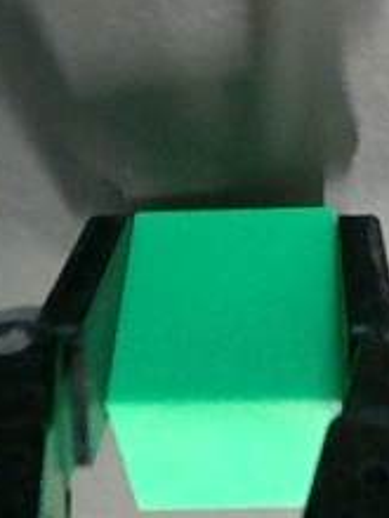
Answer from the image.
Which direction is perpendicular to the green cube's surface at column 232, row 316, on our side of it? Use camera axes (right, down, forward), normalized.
(-0.07, -0.53, -0.85)

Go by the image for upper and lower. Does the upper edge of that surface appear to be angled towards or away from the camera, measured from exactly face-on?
Away.

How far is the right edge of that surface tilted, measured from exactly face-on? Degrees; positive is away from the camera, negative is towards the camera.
-3

